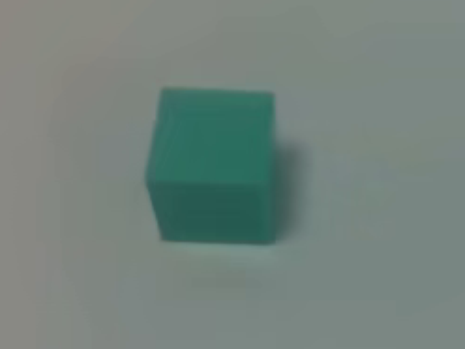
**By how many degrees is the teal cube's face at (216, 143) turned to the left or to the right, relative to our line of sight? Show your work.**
Normal (right, down, forward): [-0.07, -0.56, -0.83]
Result: to the left by 6°

